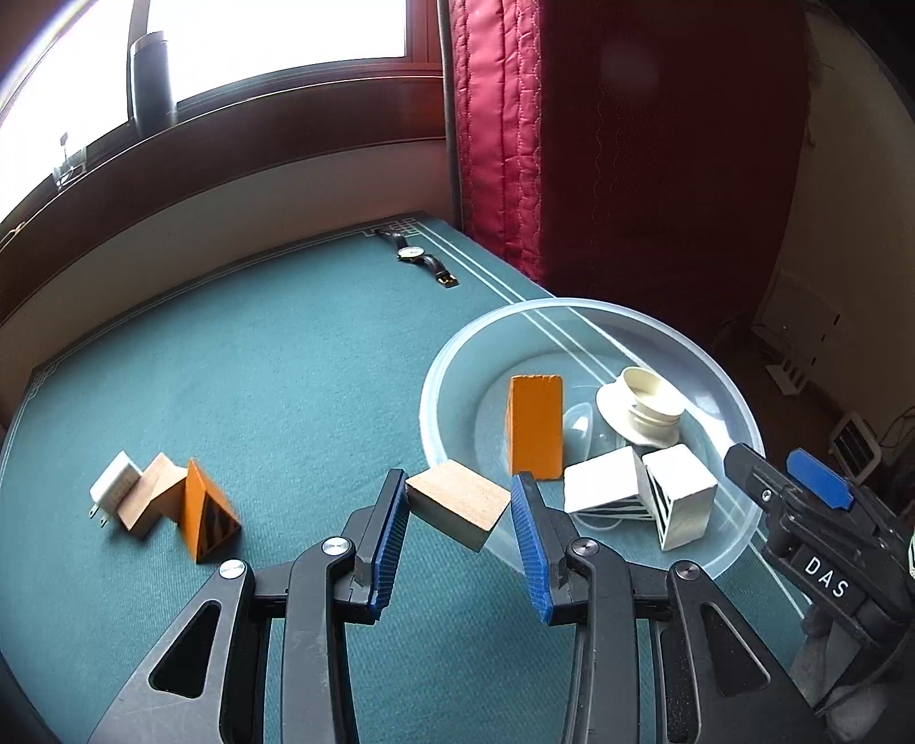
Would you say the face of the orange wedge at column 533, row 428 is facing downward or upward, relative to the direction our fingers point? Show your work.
Normal (right, down, forward): (0.00, -0.04, -1.00)
Fingers: (-0.01, -0.22, 0.98)
Result: upward
